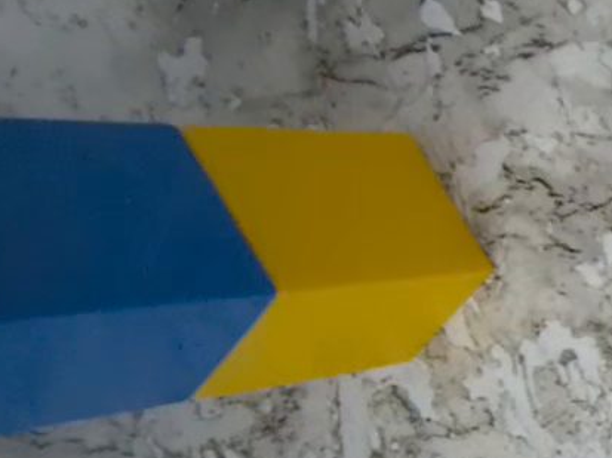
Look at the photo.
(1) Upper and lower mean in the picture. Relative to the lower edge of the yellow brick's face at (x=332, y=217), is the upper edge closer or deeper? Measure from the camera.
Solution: deeper
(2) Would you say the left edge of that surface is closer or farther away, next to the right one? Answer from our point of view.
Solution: closer
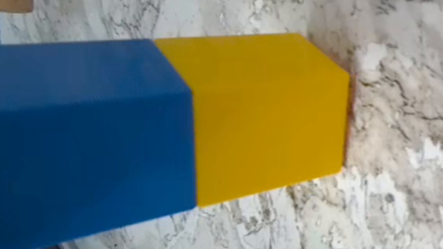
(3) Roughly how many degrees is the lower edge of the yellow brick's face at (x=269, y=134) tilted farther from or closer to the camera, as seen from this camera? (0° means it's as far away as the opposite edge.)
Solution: farther by 28 deg
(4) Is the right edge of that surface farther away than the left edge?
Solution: yes
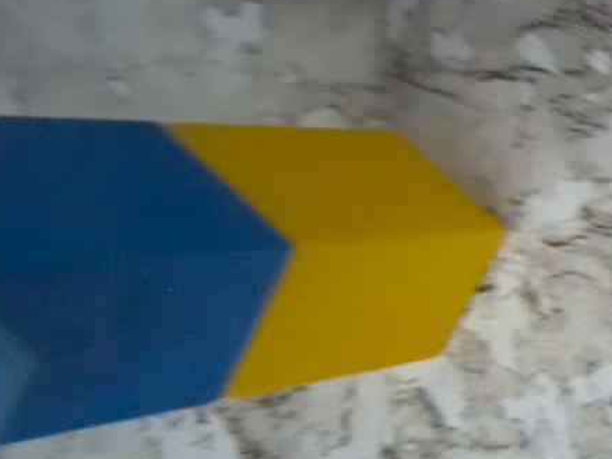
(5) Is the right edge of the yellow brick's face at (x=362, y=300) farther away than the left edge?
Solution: yes
